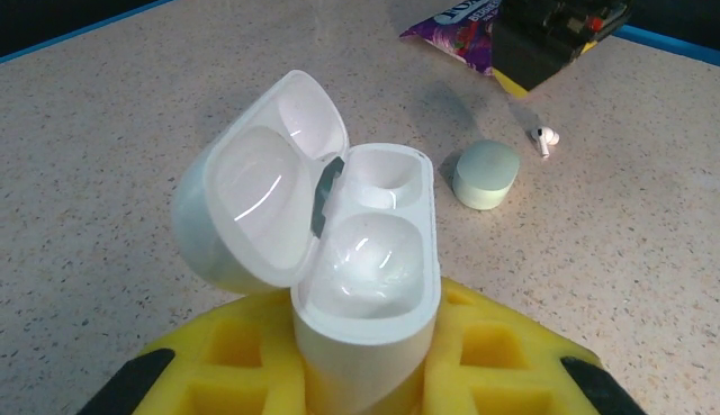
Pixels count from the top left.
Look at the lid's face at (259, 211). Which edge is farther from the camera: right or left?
The right edge
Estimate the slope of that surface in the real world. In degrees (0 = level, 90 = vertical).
49°
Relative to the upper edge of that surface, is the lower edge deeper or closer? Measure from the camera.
Closer
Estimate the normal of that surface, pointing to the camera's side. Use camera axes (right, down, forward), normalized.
[0.79, -0.34, -0.51]
